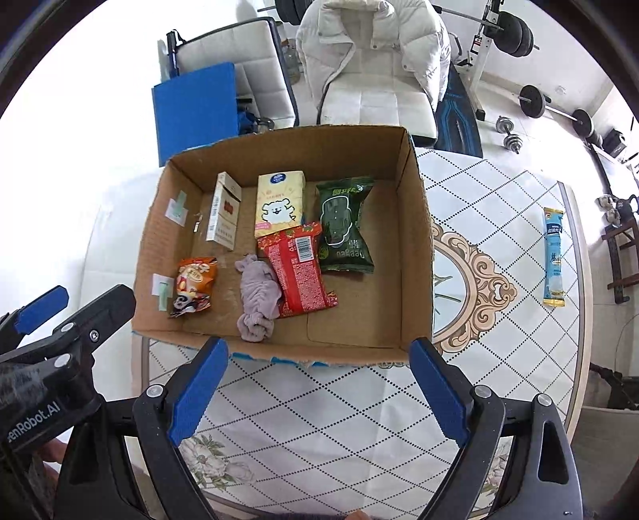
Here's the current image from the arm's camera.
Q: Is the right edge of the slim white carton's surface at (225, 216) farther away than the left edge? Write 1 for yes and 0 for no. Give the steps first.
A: Normal (right, down, forward): x=0.98, y=0.00, z=-0.18
Result: 1
